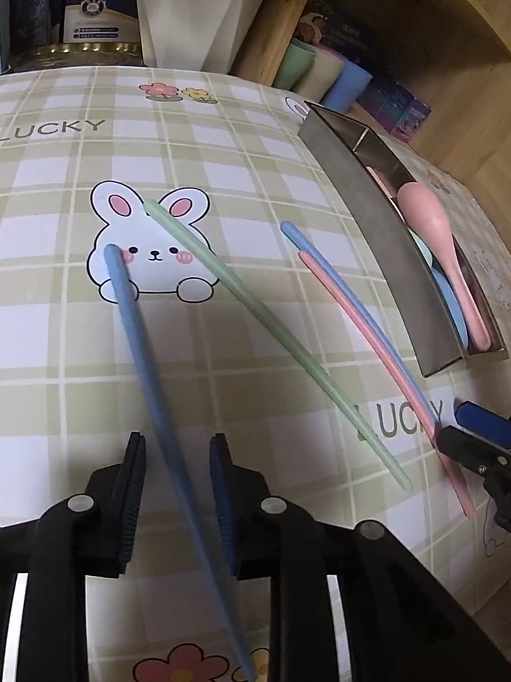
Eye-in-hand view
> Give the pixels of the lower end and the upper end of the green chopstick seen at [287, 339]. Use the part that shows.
[410, 491] and [144, 202]
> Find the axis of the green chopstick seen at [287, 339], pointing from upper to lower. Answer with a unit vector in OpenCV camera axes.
[0.69, 0.73, -0.04]
